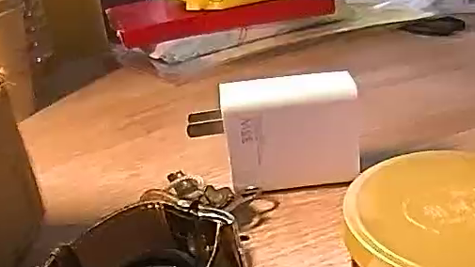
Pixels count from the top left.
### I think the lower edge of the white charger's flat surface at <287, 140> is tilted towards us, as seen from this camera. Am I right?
no

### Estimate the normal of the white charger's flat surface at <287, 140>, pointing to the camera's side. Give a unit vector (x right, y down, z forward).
(0.04, 0.37, -0.93)

